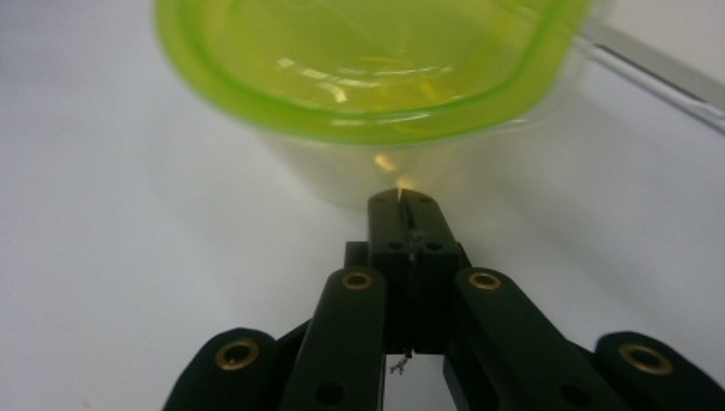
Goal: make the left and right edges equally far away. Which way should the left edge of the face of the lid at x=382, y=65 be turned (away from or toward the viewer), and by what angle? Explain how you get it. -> Normal (right, down, forward): (-0.05, -0.49, -0.87)
Result: turn it 1° toward the viewer
